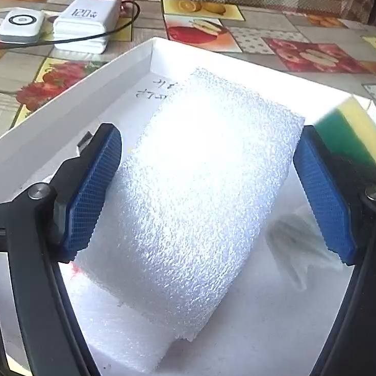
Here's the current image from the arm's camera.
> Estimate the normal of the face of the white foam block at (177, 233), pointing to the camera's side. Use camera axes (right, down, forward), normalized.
(-0.09, 0.02, -1.00)
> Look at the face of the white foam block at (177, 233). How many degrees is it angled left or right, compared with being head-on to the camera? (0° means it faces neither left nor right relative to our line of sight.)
left by 7°
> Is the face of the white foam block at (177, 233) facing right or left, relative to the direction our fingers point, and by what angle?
left by 4°
